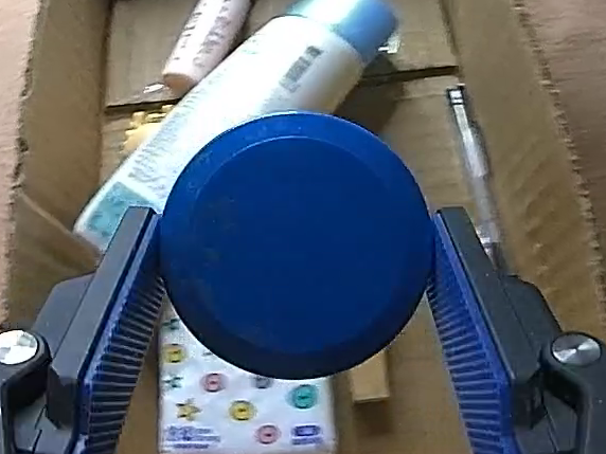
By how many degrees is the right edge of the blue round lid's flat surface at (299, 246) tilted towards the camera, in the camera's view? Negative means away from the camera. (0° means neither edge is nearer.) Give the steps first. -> Normal (right, down, forward): x=0.01, y=-0.06, z=-1.00
Result: 0
